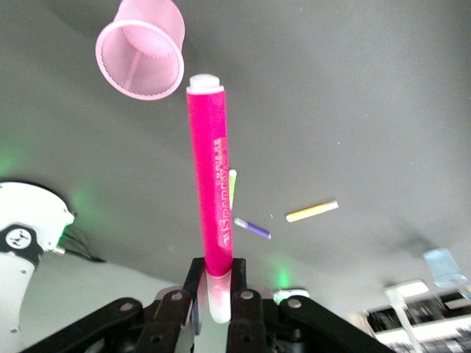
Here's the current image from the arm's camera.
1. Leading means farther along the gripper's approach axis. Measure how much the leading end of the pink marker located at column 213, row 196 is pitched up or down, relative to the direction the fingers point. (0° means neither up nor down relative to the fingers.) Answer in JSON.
{"direction": "down", "degrees": 66}
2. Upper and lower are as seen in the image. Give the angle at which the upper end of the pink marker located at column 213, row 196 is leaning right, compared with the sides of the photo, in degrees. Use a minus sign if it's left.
-4
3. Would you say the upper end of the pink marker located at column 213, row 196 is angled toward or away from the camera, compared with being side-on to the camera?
Toward
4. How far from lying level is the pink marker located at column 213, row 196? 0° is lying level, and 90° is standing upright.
21 deg
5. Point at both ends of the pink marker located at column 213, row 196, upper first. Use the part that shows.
column 204, row 74 and column 223, row 322
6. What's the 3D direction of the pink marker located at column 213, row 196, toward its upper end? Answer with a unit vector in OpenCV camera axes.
[-0.03, -0.88, -0.47]
